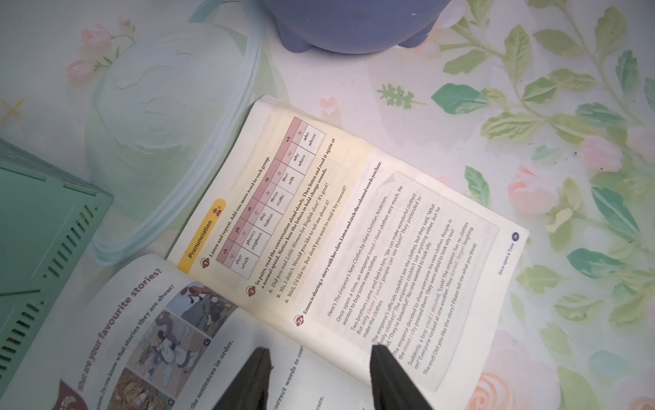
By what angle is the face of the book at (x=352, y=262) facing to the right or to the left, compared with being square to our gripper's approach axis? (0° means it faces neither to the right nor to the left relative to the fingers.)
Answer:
0°
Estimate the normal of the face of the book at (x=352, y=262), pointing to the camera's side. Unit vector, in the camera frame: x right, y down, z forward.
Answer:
x=0.02, y=-0.18, z=-0.98
